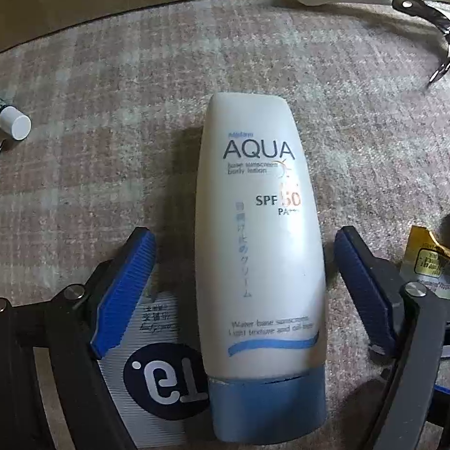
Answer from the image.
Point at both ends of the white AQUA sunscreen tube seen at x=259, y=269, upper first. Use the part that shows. x=240, y=90 and x=277, y=443
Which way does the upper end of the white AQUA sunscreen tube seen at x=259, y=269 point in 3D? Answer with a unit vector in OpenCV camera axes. x=-0.07, y=-0.97, z=0.23
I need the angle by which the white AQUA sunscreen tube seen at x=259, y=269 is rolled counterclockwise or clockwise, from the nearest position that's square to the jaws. counterclockwise by 7 deg
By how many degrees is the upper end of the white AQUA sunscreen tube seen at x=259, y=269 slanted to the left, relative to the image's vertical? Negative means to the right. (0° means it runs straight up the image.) 6
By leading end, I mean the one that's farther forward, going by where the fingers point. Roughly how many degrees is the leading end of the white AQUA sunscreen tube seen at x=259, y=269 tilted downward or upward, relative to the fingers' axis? upward by 48 deg
